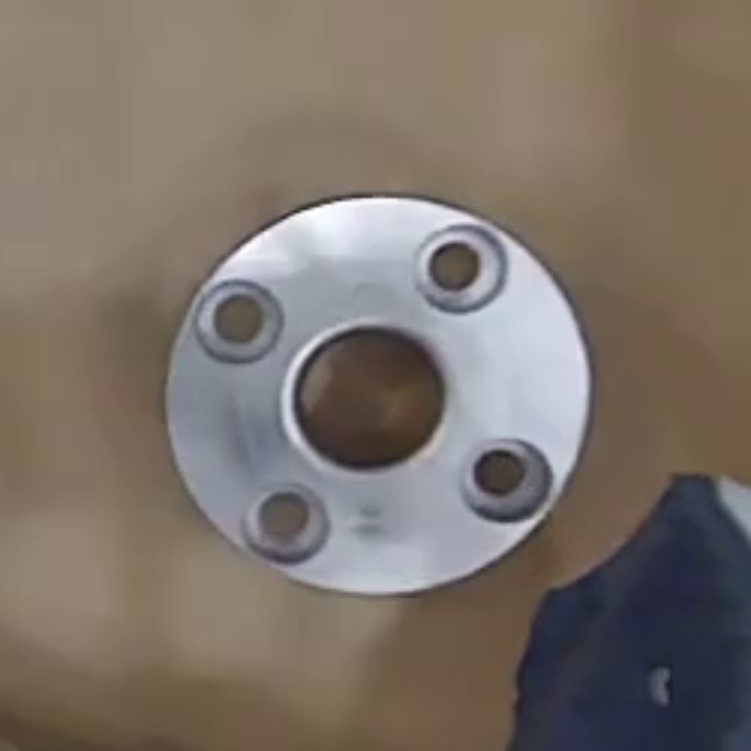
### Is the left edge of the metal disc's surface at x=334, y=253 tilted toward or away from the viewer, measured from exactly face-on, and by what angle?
Toward by 2 degrees

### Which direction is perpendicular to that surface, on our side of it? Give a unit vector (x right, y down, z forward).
(0.07, 0.13, -0.99)

